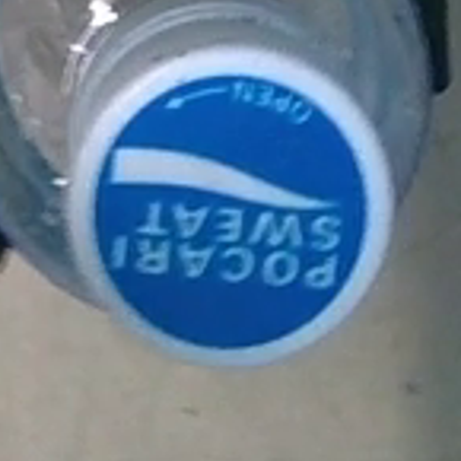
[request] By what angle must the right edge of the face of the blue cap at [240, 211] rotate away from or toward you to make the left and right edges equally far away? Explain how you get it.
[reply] Normal (right, down, forward): (0.05, 0.40, -0.91)
Result: Turn it 4° toward me
